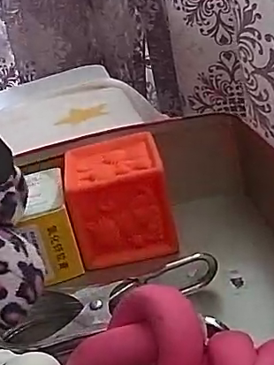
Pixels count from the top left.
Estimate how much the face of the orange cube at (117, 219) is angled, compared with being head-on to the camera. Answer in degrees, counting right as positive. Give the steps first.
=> Normal (right, down, forward): x=0.14, y=0.41, z=-0.90
Result: 7
